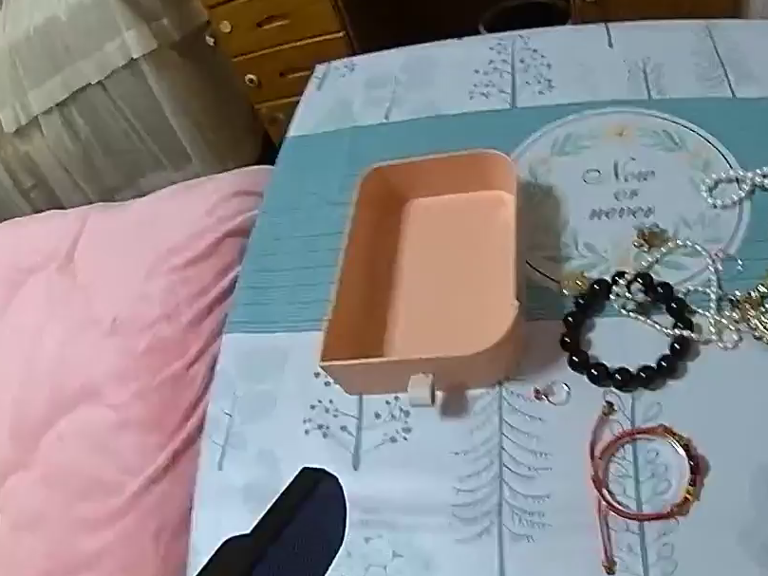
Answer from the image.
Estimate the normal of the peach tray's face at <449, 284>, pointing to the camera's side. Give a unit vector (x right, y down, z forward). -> [-0.34, -0.54, -0.77]
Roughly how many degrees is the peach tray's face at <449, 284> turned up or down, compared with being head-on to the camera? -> 34° up
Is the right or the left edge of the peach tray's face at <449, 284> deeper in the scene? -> the left edge
